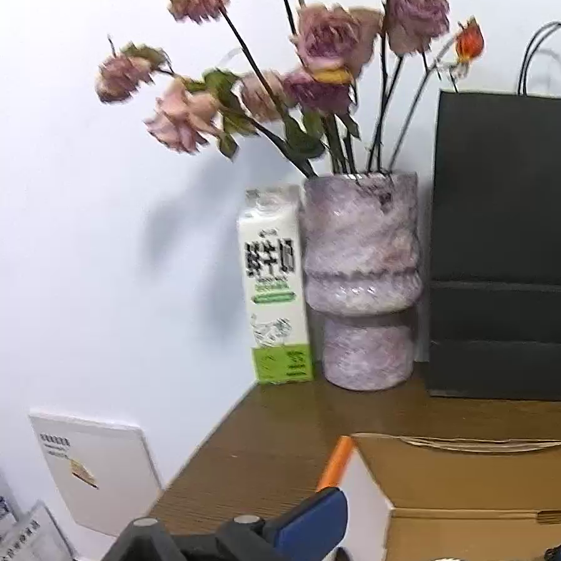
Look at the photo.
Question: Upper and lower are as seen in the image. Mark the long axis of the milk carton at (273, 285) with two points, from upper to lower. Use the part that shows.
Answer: (265, 187) and (288, 383)

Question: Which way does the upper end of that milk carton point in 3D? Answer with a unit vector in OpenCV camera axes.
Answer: (-0.13, -0.98, -0.17)

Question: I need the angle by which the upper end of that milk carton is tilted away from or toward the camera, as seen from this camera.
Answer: 11 degrees toward

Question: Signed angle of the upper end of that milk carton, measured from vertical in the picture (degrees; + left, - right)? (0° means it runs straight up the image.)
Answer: 7

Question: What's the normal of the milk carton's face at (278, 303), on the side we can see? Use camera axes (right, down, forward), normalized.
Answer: (-0.17, 0.20, -0.96)

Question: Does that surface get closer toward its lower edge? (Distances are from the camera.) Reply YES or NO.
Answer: NO

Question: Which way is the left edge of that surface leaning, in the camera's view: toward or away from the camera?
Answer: away

